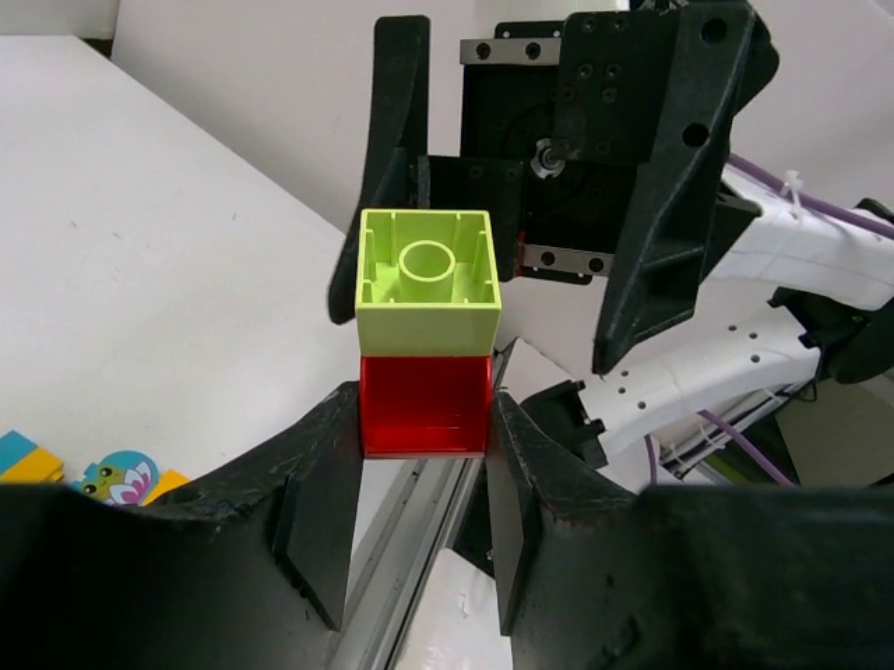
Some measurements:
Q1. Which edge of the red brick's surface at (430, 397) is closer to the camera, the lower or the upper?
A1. The upper edge

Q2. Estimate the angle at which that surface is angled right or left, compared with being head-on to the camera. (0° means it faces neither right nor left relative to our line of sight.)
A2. 2 degrees right

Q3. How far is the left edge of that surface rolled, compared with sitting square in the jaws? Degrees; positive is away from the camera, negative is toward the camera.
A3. -4

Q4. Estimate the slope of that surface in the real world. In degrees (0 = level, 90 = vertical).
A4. 79 degrees

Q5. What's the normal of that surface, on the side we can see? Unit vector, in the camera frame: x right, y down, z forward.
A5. x=0.05, y=0.47, z=-0.88

